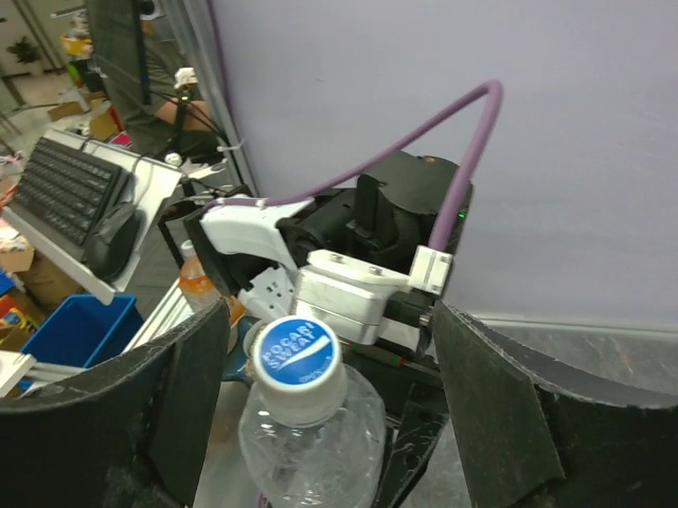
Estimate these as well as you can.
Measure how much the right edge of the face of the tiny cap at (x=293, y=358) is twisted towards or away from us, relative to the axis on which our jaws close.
Towards us by 1 deg
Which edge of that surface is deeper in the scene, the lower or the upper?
The upper edge
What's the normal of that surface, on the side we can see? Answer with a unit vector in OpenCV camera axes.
(-0.01, -0.65, -0.76)
